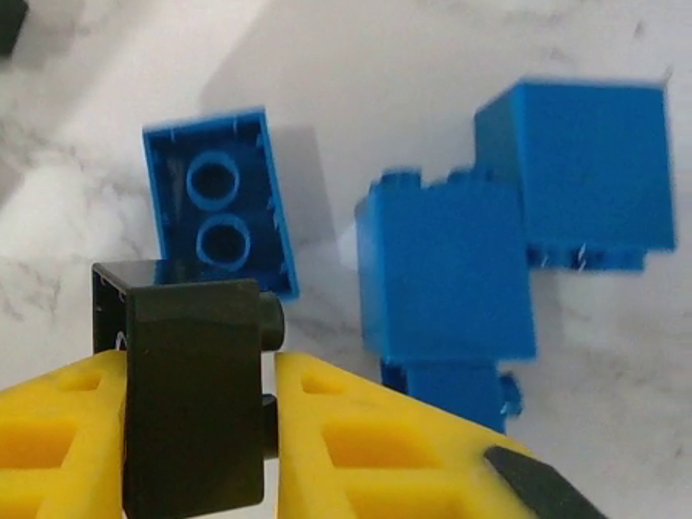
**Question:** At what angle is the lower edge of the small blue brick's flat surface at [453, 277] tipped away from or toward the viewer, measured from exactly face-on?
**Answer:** 1 degree away from the viewer

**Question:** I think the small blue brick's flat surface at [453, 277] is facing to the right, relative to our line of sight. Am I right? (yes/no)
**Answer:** Yes

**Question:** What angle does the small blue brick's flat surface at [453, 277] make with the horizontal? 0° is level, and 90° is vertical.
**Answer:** 2 degrees

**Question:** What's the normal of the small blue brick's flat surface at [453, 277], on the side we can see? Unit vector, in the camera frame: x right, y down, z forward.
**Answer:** x=0.14, y=0.00, z=-0.99

